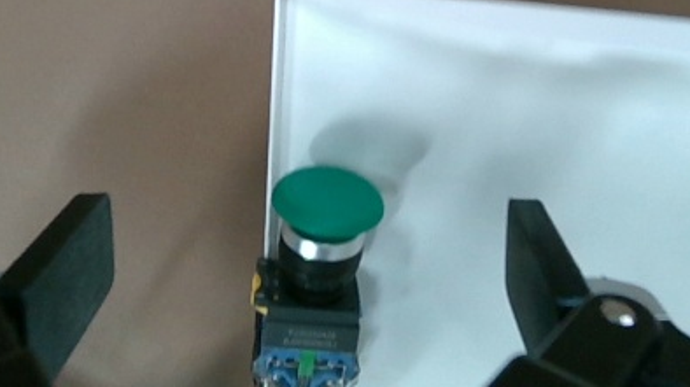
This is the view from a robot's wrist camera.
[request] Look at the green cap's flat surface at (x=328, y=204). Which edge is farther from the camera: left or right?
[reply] the right edge
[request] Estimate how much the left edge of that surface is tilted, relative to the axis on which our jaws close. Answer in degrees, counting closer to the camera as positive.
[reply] 13
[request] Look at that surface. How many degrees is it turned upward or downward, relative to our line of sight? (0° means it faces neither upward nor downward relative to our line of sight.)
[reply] 35° upward
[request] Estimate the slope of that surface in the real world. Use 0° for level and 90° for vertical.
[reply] 68°
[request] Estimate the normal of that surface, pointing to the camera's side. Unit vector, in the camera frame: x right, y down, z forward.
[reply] [0.21, -0.58, -0.79]
